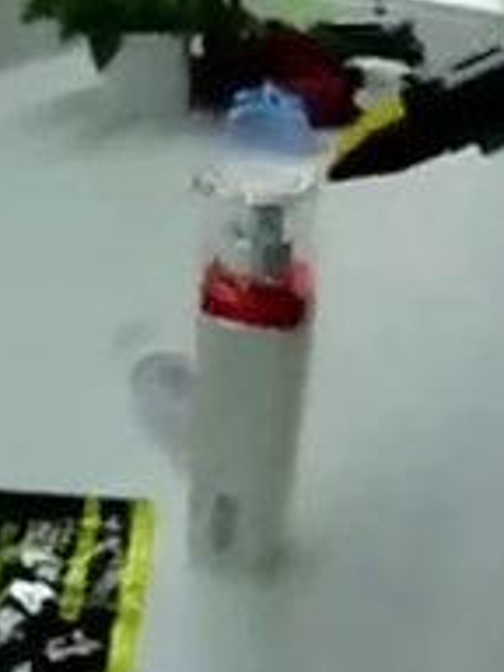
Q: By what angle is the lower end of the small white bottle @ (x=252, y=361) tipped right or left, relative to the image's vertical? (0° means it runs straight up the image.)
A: Left by 3 deg.
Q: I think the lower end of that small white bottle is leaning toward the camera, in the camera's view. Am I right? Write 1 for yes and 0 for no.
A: 0
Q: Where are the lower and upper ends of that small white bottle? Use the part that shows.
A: (x=232, y=570) and (x=255, y=152)
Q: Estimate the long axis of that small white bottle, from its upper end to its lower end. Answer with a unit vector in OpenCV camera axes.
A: [-0.06, 0.91, 0.42]
